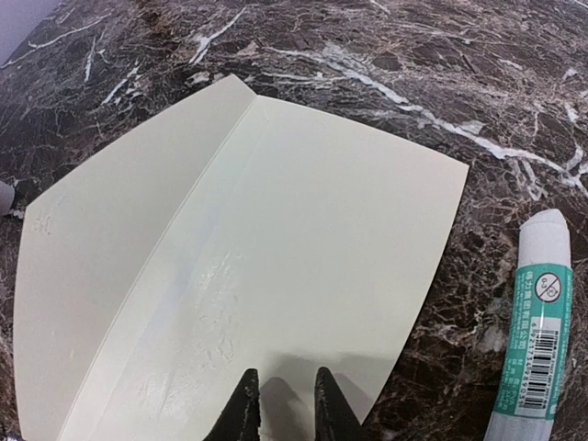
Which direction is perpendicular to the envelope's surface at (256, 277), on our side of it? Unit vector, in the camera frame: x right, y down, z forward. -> (-0.15, -0.38, -0.91)
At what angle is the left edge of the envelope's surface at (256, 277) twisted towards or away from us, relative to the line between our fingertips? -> away from us by 9°
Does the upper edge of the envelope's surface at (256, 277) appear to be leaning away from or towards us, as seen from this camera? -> away from us
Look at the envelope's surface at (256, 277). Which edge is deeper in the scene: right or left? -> the left edge
